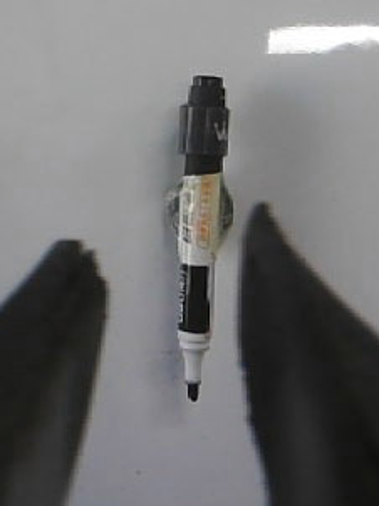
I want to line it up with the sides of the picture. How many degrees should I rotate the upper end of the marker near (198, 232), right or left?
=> turn it 3 deg left
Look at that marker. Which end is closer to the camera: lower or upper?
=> upper
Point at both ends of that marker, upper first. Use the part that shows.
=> (206, 75) and (190, 399)
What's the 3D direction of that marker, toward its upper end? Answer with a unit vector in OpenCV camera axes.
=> x=0.05, y=-0.98, z=-0.20
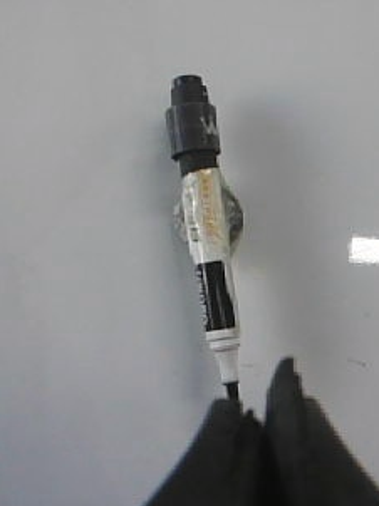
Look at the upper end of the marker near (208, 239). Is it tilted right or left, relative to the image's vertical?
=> left
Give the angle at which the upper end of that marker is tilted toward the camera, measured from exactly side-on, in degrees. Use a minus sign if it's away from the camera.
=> -7
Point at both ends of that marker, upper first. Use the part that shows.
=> (182, 76) and (234, 400)
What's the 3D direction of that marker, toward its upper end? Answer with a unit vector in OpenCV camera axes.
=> x=-0.15, y=-0.98, z=0.10
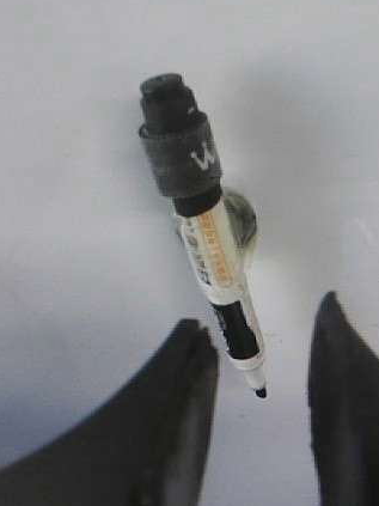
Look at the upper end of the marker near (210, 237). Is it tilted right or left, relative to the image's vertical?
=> left
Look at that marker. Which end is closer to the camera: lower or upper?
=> upper
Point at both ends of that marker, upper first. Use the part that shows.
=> (157, 76) and (262, 398)
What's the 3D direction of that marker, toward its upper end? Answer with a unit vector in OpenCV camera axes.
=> x=-0.28, y=-0.77, z=-0.57
